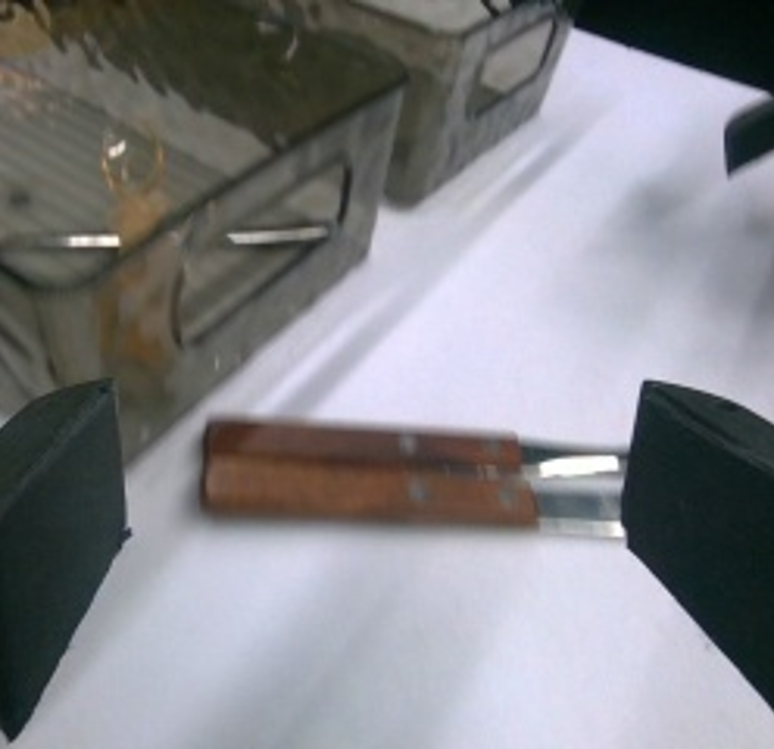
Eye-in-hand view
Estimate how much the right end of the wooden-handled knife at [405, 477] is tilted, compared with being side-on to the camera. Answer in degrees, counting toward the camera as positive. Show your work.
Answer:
Ends: right [625, 492]; left [202, 461]
Axis, left to right (right, down, forward): (0.96, 0.10, 0.27)
Result: -19
